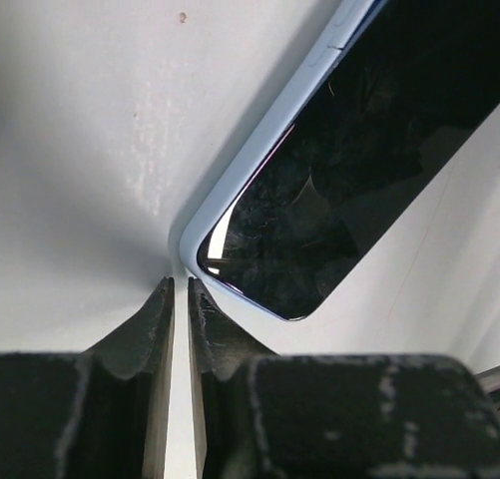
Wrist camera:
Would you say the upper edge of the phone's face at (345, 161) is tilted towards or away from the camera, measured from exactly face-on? Towards
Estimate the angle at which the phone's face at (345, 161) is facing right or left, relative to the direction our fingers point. Right by 22 degrees
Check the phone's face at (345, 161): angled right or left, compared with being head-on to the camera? Right
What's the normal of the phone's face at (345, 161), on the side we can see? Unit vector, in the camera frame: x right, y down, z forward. (0.49, 0.45, -0.75)
